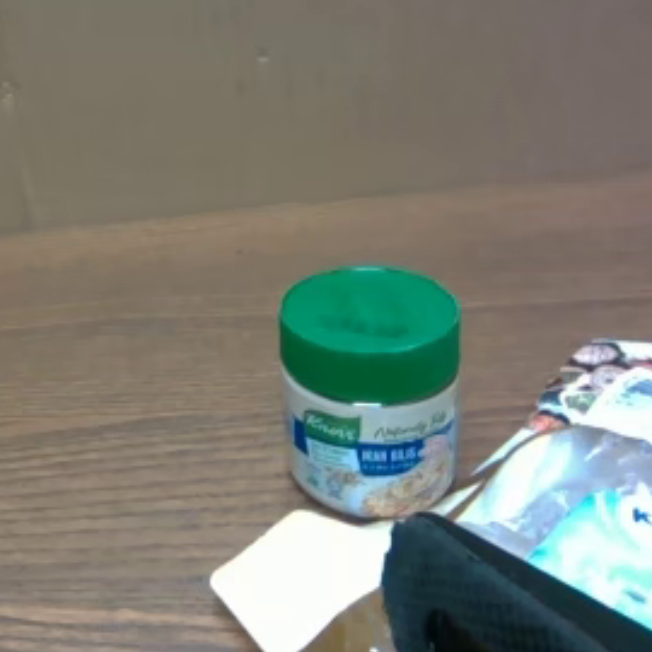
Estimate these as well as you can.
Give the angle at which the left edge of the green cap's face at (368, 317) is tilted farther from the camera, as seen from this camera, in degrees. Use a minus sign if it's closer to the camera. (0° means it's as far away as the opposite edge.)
1
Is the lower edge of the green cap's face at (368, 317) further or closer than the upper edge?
Closer.
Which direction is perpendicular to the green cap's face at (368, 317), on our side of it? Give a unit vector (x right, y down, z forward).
(-0.03, -0.80, -0.60)
